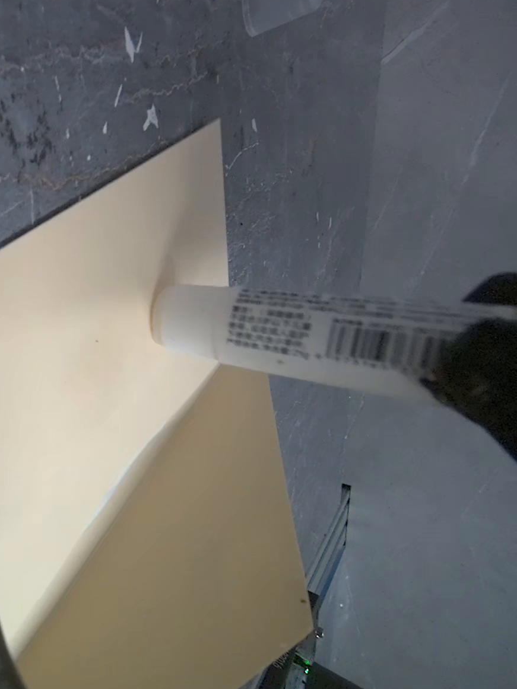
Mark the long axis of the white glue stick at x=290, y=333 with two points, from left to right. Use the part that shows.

x=152, y=309 and x=500, y=371

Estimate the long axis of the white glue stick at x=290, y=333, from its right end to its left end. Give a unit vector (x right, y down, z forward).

(-0.95, -0.22, 0.20)

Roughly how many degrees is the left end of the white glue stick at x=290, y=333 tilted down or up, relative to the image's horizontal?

up by 10°

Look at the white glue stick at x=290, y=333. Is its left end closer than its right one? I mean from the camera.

no

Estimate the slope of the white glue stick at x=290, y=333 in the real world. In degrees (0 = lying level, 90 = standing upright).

83°

